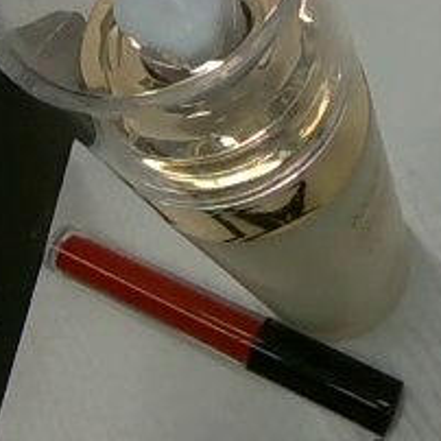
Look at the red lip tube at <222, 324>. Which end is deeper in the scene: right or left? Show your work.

Ends: right <396, 408>; left <54, 241>
Axis, left to right (right, down, forward): [0.86, 0.37, -0.35]
Result: Left.

